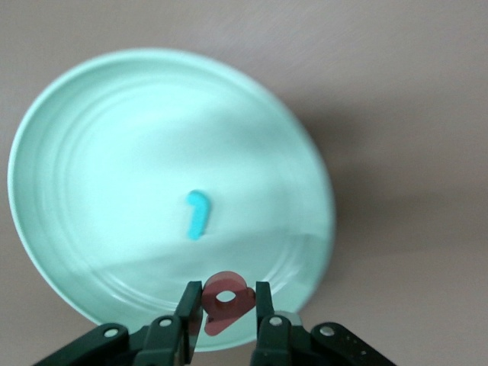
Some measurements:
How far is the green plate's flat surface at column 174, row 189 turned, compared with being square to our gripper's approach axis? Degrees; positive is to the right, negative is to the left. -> -6
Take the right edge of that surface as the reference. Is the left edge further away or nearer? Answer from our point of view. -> further away
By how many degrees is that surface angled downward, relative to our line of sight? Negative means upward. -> 20
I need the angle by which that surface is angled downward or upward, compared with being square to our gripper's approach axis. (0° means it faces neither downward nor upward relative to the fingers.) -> 13 degrees down
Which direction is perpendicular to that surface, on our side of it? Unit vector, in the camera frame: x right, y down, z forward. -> [-0.10, 0.31, -0.95]
